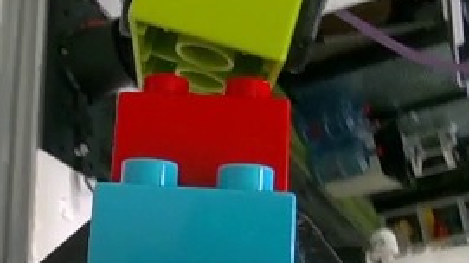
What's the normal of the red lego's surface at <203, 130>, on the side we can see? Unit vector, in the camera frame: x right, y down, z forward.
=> [0.07, -0.25, -0.97]
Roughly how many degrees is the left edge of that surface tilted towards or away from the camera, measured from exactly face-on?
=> 1° towards the camera.
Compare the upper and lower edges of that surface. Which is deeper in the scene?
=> The upper edge.
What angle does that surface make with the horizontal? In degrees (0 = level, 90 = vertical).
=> 64°.
